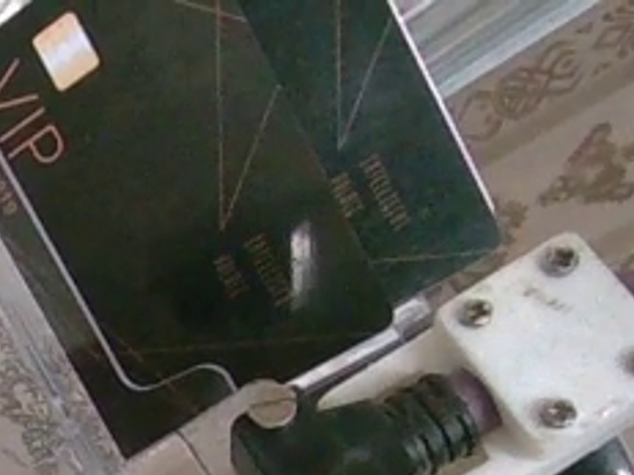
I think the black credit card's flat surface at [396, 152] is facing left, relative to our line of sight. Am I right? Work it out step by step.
Normal (right, down, forward): x=0.23, y=-0.18, z=-0.96
Result: no

